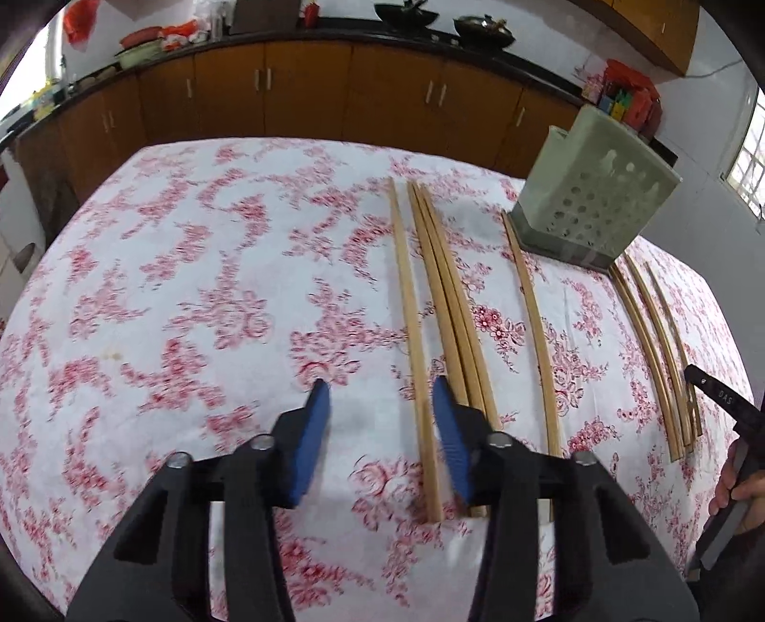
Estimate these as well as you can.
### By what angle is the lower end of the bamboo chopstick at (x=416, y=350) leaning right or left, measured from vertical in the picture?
7° right.

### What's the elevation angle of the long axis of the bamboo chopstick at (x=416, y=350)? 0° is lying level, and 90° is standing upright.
0°.

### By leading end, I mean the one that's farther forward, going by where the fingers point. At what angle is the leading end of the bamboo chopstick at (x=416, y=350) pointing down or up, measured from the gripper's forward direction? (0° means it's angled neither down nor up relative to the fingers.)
40° up.

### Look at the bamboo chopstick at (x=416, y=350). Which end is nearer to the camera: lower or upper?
Lower.

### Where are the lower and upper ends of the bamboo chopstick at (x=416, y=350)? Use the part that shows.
(x=434, y=522) and (x=390, y=177)

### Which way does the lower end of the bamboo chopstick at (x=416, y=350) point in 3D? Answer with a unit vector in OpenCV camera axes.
(0.06, 0.82, -0.57)

